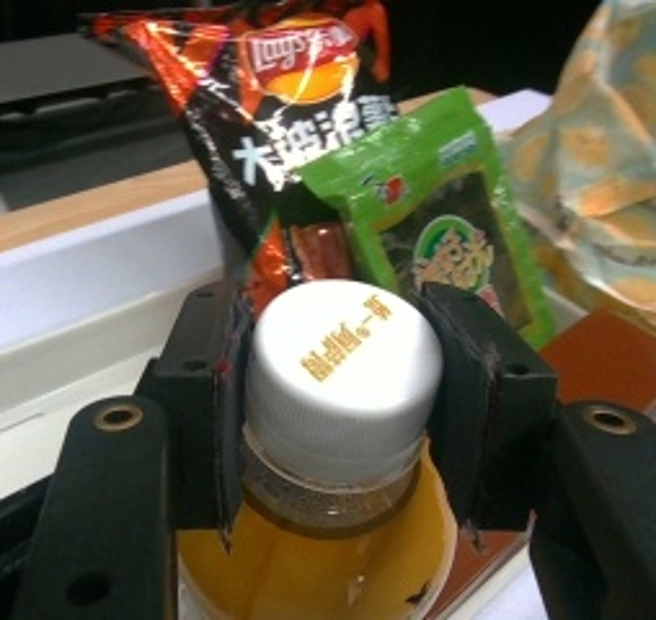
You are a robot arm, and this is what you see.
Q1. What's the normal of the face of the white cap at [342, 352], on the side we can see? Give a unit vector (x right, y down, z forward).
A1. [0.17, -0.71, -0.68]

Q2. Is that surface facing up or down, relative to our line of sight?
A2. up

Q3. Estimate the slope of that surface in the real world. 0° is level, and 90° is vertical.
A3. 5°

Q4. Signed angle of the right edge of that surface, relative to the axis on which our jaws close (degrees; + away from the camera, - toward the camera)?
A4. 6

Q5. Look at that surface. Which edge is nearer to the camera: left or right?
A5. the left edge

